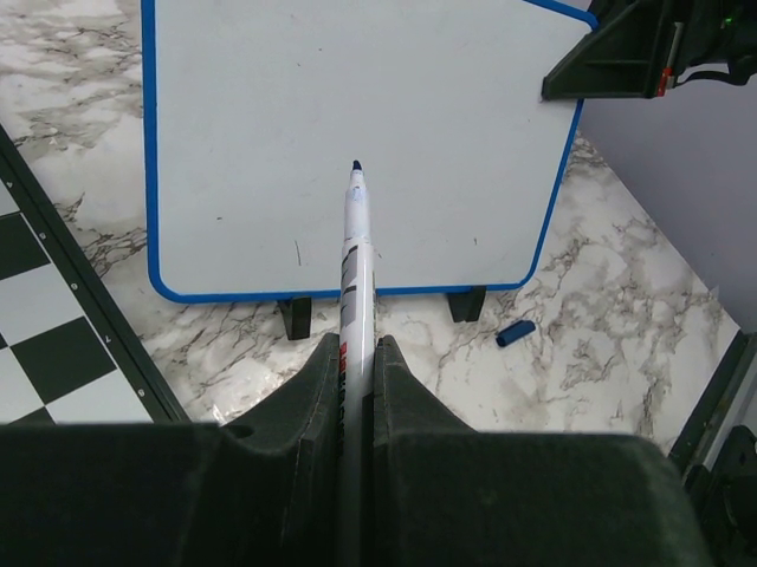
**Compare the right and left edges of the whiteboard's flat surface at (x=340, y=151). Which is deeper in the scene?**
Right.

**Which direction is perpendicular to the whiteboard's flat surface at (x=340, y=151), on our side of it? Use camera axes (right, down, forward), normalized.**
x=0.43, y=0.36, z=-0.83

